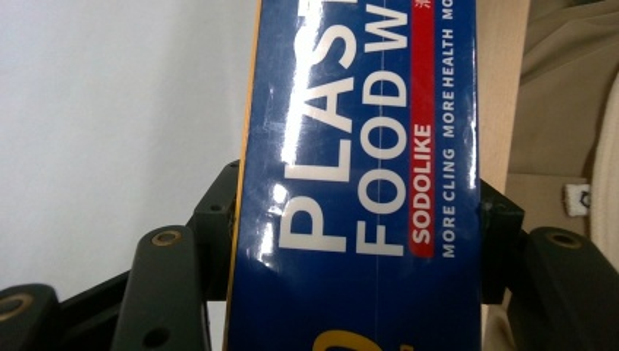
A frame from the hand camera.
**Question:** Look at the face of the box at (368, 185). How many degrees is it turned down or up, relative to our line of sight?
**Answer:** up by 10°

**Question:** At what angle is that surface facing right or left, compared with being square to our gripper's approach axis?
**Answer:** left by 4°

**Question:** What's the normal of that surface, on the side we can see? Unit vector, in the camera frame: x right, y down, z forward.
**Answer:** (-0.06, -0.20, -0.98)

